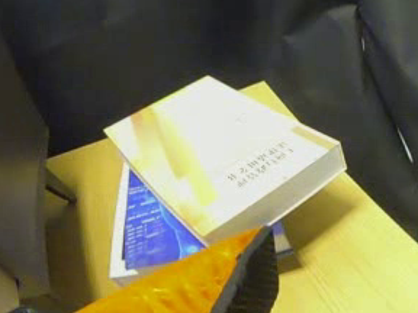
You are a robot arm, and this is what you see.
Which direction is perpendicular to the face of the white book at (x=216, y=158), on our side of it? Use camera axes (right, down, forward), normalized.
x=-0.33, y=-0.67, z=-0.66

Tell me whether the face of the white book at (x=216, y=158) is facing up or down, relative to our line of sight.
up

